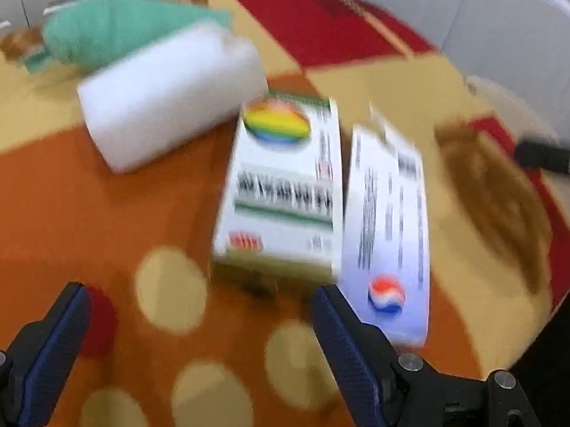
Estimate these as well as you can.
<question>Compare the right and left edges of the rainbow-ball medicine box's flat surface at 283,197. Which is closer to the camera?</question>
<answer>the left edge</answer>
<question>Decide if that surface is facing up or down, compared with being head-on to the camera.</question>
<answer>up</answer>
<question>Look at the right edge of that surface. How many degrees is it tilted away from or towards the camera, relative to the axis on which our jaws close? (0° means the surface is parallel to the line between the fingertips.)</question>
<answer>1° away from the camera</answer>
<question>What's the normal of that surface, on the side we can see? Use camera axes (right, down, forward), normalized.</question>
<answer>[0.23, -0.52, -0.82]</answer>
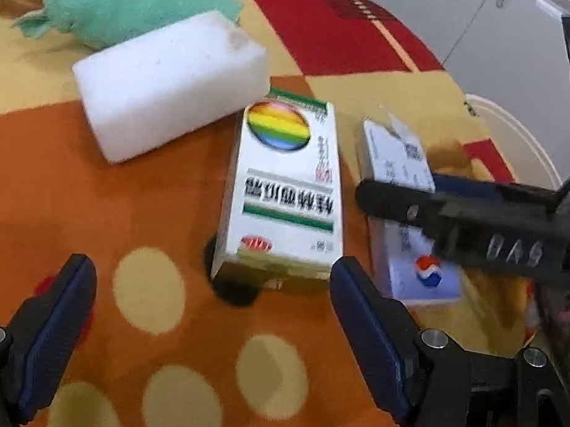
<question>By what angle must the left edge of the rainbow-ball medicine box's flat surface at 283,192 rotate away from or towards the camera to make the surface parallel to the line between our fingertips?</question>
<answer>turn it 11° away from the camera</answer>
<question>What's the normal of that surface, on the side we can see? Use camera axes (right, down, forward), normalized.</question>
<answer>[0.35, -0.47, -0.81]</answer>
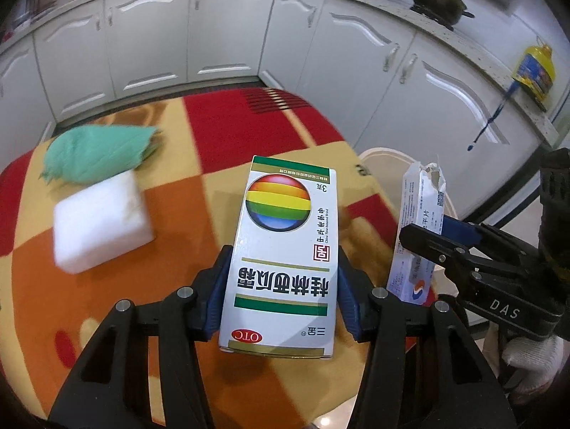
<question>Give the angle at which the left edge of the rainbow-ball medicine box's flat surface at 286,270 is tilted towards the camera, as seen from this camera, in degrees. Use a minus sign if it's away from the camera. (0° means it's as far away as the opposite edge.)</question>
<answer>10</answer>
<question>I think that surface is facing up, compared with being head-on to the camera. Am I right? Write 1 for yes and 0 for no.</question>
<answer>1</answer>
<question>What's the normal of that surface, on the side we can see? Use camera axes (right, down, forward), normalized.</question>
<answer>[0.16, -0.42, -0.89]</answer>
